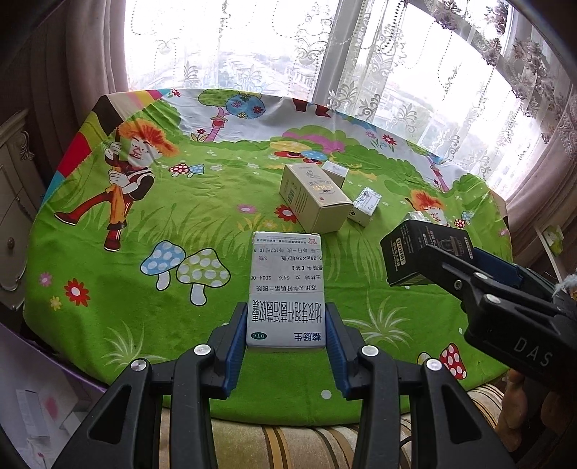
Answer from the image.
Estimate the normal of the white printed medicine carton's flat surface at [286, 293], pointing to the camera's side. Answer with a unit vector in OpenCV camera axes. (0.10, -0.53, -0.84)
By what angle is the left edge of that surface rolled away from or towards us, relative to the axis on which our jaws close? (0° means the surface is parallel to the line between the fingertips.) towards by 4 degrees
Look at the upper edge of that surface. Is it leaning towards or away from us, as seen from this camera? away
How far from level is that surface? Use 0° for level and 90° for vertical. 11 degrees
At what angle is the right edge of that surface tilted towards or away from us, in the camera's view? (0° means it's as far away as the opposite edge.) away by 6 degrees
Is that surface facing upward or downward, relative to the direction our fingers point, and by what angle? up by 44 degrees
